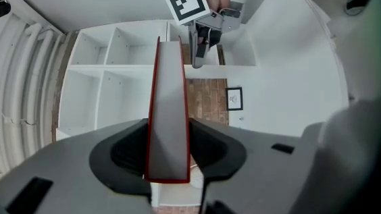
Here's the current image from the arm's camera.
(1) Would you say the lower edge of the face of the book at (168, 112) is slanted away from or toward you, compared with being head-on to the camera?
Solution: Toward me
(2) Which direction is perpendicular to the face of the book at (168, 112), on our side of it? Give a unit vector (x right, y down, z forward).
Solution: [0.17, -0.25, -0.95]
